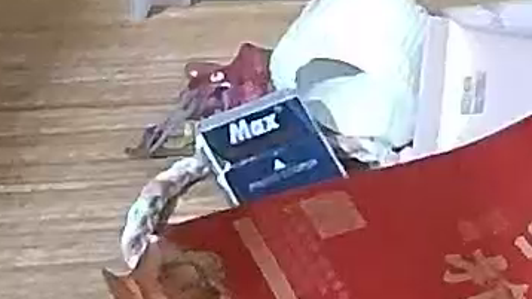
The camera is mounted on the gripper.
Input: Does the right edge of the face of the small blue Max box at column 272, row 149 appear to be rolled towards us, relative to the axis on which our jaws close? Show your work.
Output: Normal (right, down, forward): [0.16, -0.43, -0.89]
Line between the fingertips: [1.00, 0.01, -0.03]
Result: no
